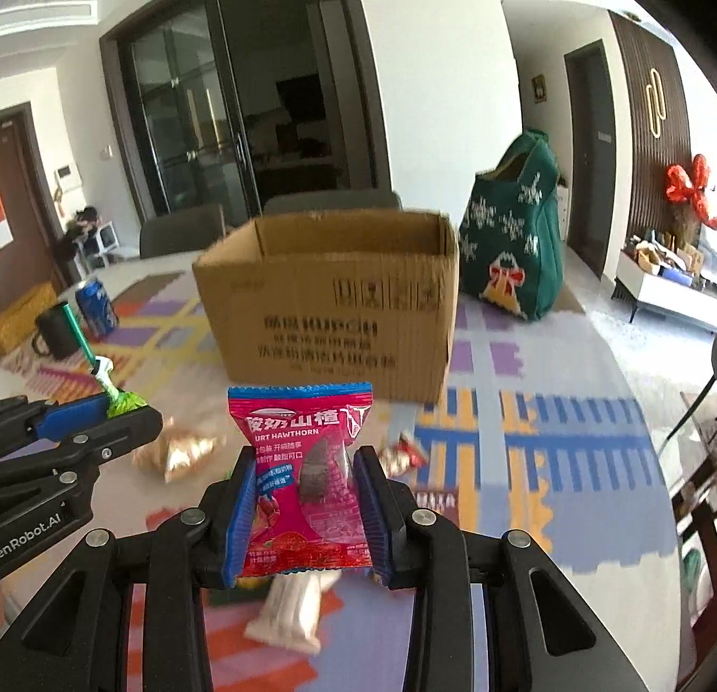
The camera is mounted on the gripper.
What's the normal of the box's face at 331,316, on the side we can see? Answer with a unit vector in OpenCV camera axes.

(-0.20, 0.61, -0.77)

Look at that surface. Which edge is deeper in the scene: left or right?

the left edge

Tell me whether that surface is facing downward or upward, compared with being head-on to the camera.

downward

